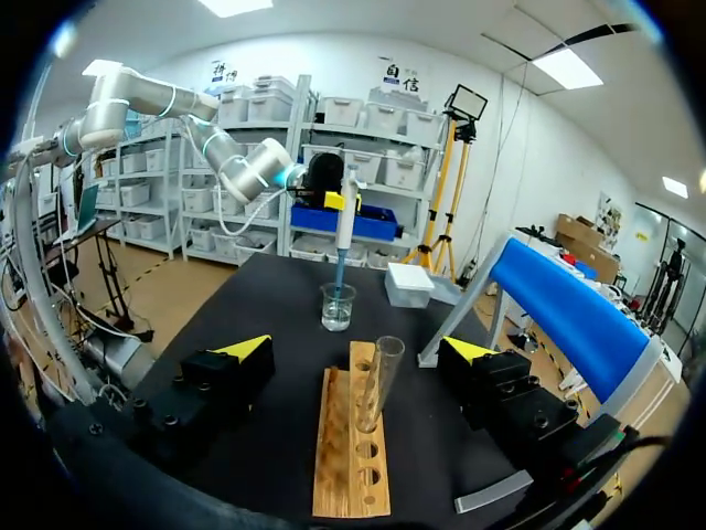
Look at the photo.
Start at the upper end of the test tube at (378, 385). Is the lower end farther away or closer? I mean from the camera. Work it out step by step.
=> Ends: lower (361, 431); upper (394, 337)
Axis, upper to lower (right, down, forward): x=-0.12, y=0.90, z=0.41
Result: farther away
